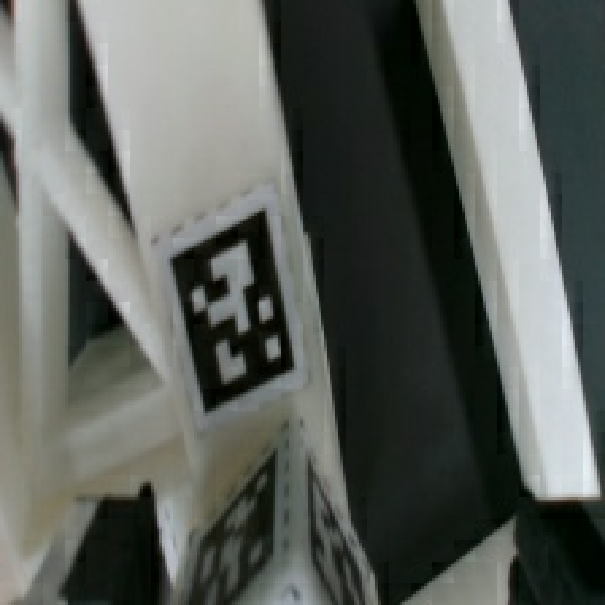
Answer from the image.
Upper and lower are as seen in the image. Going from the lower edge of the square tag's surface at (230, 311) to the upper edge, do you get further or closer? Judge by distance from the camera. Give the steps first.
Normal (right, down, forward): [0.04, 0.29, -0.96]
Result: closer
